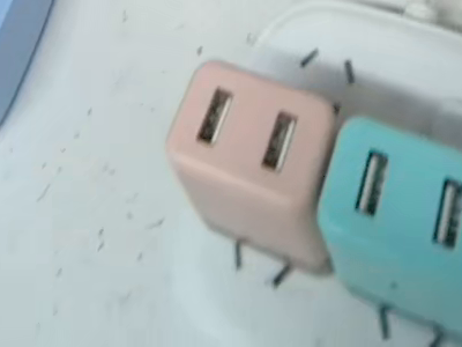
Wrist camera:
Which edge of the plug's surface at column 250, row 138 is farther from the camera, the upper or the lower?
The upper edge
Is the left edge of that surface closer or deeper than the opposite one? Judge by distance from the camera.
Deeper
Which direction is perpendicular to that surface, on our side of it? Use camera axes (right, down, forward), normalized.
x=-0.24, y=-0.34, z=-0.91
